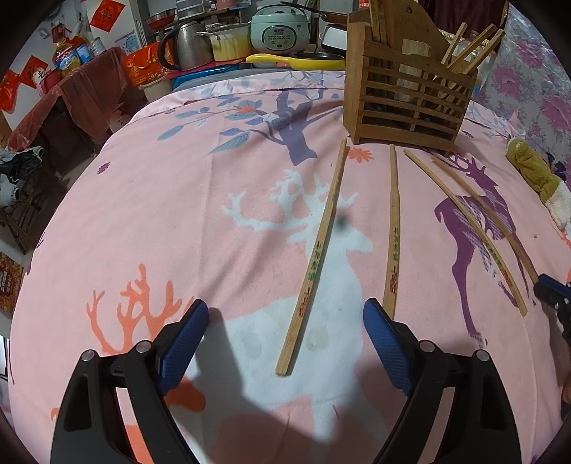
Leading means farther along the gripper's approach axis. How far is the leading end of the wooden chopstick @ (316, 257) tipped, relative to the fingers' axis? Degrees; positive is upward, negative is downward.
42
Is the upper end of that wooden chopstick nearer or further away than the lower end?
further away
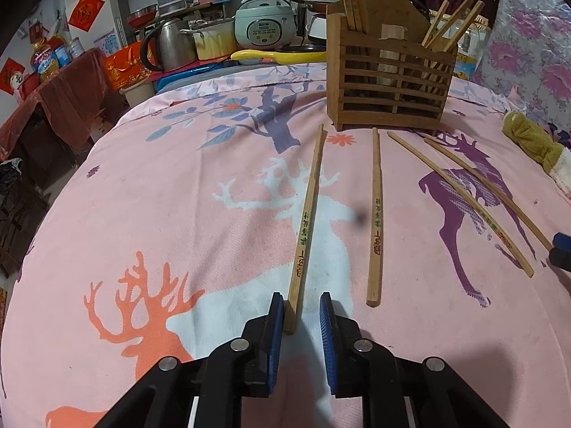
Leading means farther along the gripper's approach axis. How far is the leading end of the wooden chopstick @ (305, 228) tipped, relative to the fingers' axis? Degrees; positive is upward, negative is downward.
39
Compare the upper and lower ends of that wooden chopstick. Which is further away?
the upper end
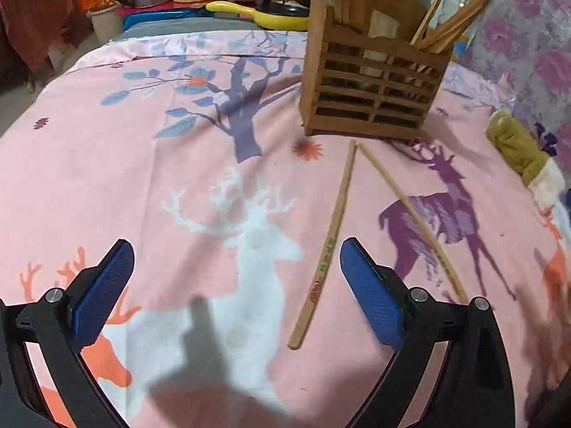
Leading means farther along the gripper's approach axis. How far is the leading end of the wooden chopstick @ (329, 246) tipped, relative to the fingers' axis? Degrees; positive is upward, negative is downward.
32
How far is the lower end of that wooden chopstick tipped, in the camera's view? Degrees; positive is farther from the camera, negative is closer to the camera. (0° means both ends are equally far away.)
-38
